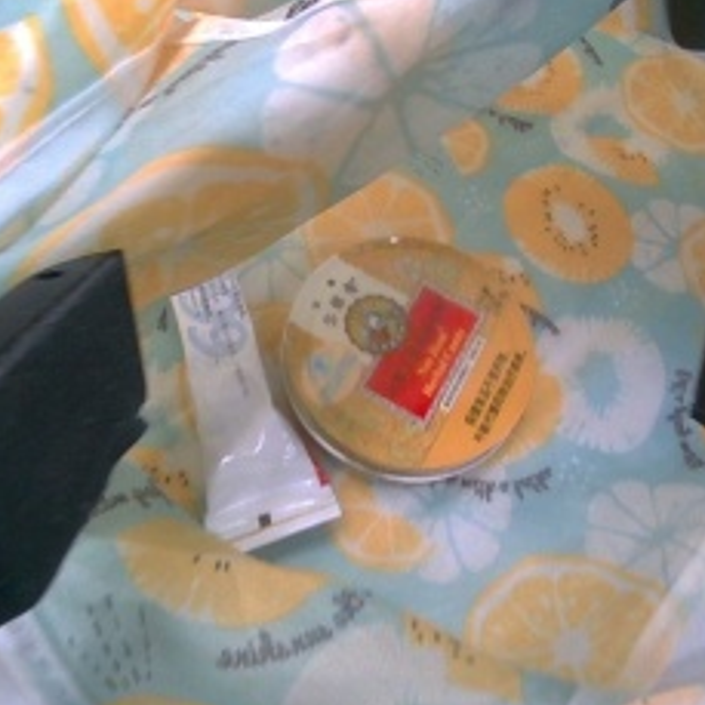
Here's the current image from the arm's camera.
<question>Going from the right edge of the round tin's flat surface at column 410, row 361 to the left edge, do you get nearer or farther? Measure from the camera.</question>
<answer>nearer</answer>
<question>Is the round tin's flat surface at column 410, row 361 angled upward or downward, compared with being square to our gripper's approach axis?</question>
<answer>upward</answer>
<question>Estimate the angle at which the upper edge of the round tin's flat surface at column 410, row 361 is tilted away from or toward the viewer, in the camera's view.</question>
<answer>away from the viewer by 22 degrees</answer>
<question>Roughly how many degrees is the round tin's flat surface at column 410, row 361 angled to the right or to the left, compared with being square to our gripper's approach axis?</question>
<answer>to the right by 11 degrees</answer>
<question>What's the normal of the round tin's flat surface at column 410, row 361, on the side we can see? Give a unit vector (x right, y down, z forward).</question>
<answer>[0.11, -0.38, -0.92]</answer>
